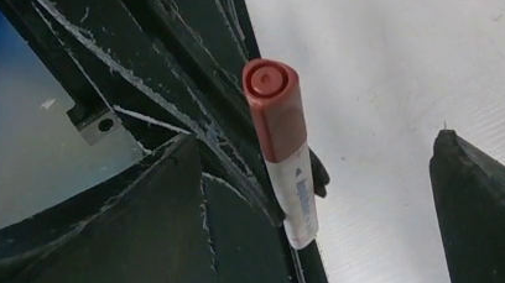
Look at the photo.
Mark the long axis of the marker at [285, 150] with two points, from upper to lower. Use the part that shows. [264, 57] and [307, 247]
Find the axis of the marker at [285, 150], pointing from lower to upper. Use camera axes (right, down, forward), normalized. [-0.16, -0.49, -0.86]
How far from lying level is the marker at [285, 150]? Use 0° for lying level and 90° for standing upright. 62°.
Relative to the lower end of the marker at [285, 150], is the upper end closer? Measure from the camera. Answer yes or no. Yes.
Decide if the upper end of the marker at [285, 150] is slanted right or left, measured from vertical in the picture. Left.
